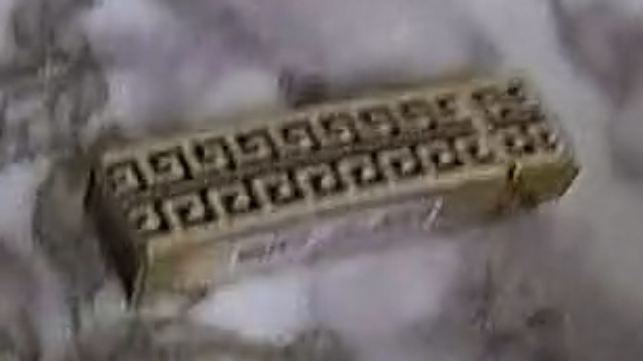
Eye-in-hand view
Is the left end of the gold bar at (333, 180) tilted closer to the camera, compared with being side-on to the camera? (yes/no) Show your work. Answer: Ends: left (100, 242); right (567, 131)
Axis, right to left (right, down, forward): x=-0.86, y=0.23, z=-0.46
Result: Yes.
